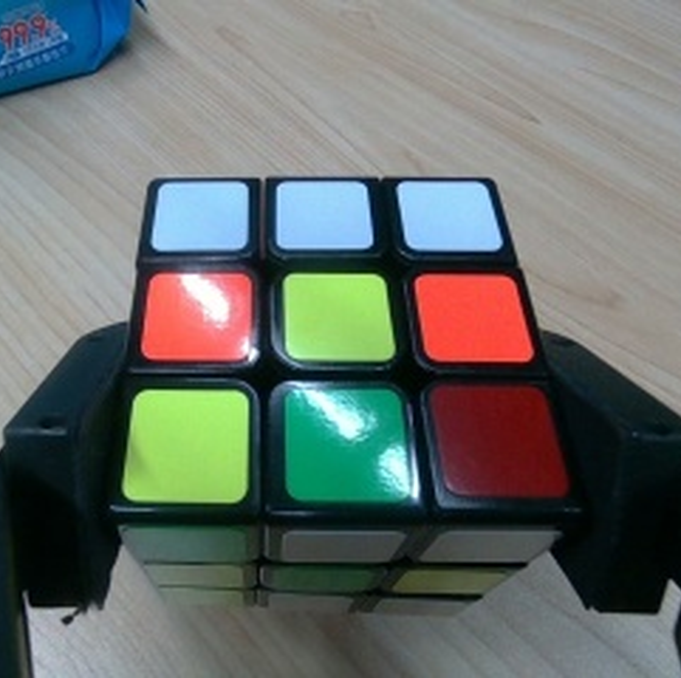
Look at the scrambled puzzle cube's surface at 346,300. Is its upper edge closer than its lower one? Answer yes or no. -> No
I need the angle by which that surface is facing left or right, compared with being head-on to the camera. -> Right by 6°
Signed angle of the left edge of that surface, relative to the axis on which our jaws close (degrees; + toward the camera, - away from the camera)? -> -2
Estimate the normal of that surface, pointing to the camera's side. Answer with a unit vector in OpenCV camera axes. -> [0.09, -0.49, -0.86]
